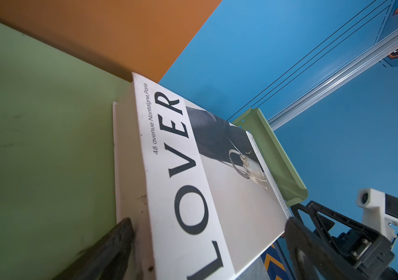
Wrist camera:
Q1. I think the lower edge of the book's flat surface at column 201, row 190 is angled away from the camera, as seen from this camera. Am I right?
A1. No.

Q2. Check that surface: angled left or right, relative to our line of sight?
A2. Right.

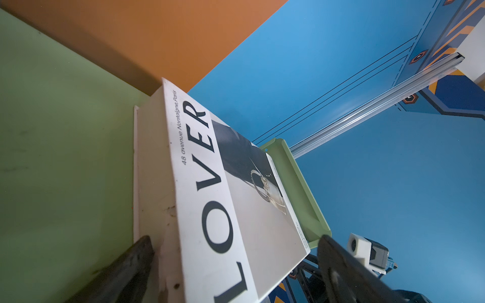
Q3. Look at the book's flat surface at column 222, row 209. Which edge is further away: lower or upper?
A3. The upper edge.

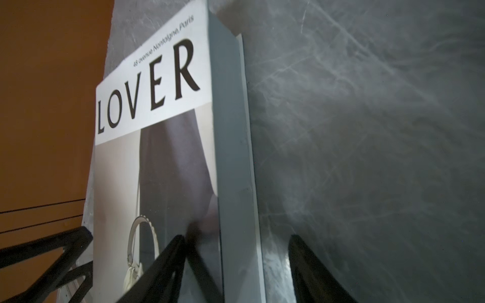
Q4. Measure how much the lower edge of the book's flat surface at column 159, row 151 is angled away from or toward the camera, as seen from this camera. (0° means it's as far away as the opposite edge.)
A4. 3 degrees toward the camera.

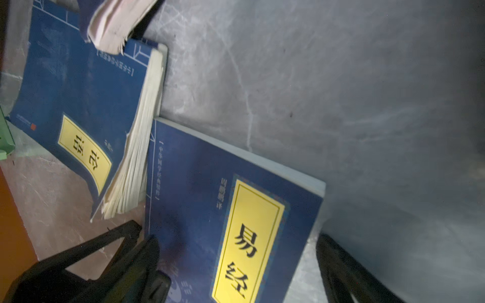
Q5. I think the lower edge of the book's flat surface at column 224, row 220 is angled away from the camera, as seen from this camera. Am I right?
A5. Yes.

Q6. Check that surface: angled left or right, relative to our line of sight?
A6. Left.

